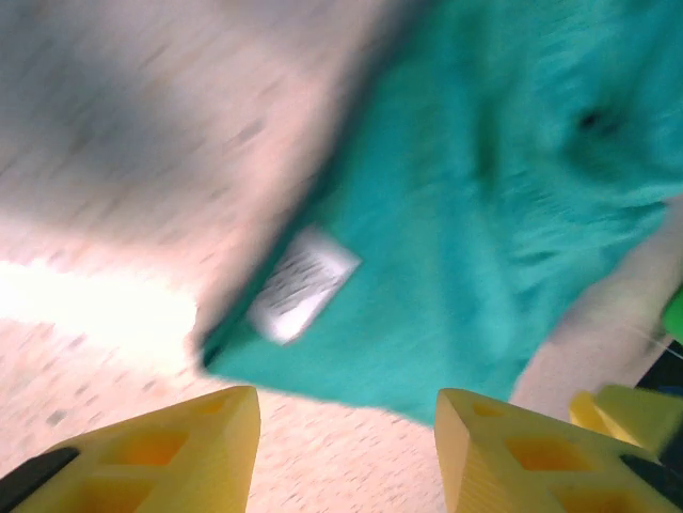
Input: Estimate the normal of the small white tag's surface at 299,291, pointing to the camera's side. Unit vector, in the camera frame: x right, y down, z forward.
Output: (0.05, 0.20, -0.98)
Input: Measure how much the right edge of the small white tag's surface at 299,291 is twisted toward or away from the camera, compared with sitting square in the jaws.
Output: 4 degrees away
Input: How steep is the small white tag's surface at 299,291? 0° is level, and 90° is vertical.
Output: 36 degrees
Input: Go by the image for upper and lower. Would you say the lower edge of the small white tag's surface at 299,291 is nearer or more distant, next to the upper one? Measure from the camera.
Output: More distant
